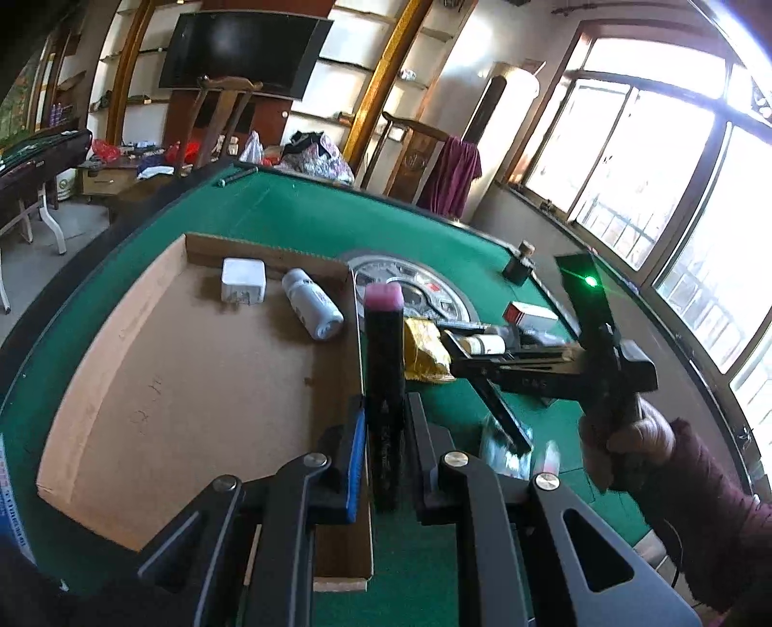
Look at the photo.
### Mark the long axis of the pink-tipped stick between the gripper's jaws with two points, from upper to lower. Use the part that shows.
(383, 283) and (387, 511)

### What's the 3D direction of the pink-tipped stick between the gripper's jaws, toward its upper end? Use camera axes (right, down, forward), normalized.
x=-0.01, y=-0.98, z=-0.18

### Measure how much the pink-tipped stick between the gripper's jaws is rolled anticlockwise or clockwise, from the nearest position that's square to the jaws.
1 deg anticlockwise

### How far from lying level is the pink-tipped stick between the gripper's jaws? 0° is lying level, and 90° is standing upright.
55 deg

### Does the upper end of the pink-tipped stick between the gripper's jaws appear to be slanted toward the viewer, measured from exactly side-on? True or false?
true

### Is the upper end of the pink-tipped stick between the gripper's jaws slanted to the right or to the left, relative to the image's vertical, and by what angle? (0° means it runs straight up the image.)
1 deg left

